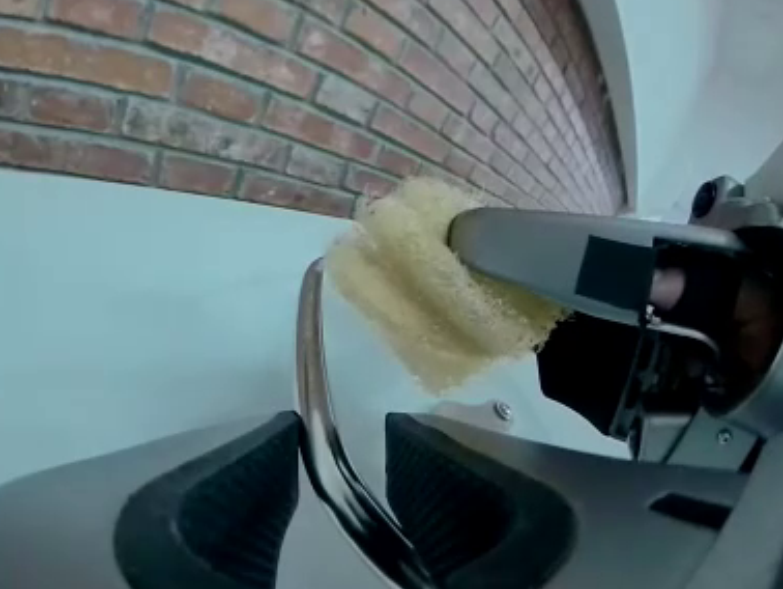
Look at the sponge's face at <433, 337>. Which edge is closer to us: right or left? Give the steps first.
Normal (right, down, forward): [-0.26, 0.34, -0.90]
Result: Right.
